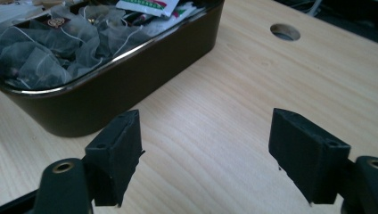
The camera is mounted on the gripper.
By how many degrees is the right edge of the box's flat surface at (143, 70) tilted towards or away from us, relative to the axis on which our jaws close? Away by 48 degrees
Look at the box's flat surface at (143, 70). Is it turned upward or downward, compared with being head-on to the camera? Down
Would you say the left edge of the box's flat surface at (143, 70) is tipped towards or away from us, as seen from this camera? Towards
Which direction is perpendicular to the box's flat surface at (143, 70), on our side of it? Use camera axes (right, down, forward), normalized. [0.74, 0.57, -0.35]
